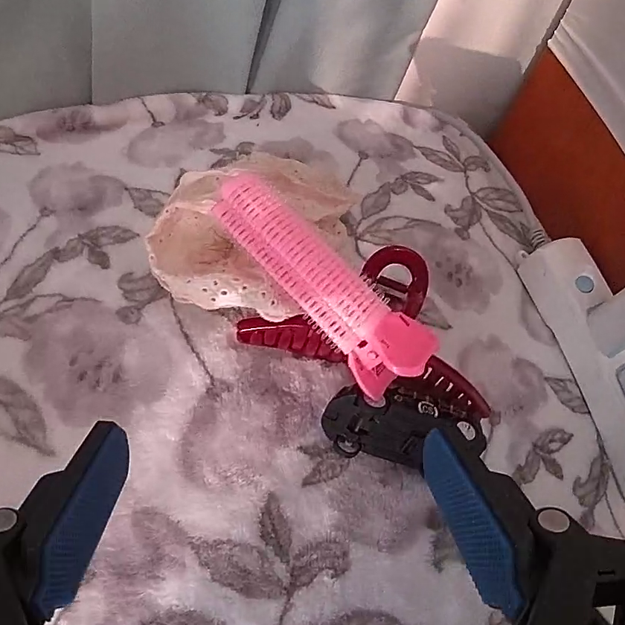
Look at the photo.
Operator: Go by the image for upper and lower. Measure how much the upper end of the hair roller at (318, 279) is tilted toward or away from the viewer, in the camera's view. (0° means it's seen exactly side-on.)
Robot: Away from the viewer by 5°
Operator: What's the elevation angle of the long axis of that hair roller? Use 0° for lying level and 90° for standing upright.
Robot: 11°
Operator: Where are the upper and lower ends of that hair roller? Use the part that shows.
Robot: (221, 179) and (412, 381)
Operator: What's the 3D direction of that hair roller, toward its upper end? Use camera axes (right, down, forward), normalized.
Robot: (-0.68, -0.73, 0.04)
